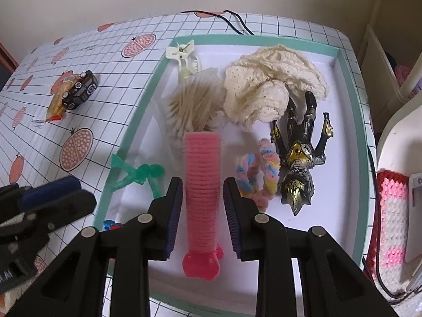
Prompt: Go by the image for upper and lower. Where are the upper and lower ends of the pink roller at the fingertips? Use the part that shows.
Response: 202,131 and 203,280

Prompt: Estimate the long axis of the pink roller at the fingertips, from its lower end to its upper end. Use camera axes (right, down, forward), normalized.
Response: [-0.01, -1.00, -0.10]

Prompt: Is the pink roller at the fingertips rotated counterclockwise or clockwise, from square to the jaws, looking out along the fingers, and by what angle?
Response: 1 degree counterclockwise

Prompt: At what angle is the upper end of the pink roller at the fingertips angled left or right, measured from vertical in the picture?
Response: 0 degrees

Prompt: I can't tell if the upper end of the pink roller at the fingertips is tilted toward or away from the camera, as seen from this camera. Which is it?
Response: Toward

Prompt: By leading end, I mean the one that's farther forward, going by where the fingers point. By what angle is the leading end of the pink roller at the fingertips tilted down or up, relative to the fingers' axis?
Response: 73 degrees up

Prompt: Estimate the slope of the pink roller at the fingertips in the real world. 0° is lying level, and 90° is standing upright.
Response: 26 degrees

